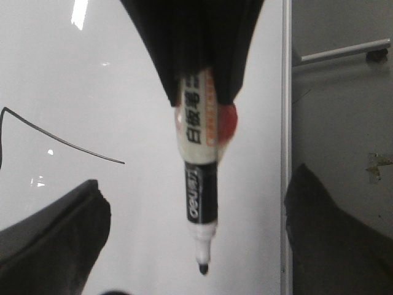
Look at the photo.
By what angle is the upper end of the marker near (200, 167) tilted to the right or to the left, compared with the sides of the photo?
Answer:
2° to the left.
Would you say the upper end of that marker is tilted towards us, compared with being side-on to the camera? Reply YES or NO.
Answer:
YES
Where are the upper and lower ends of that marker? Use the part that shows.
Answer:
(196, 69) and (204, 274)
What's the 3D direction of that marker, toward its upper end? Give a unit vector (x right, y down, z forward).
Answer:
[-0.04, -0.92, -0.39]
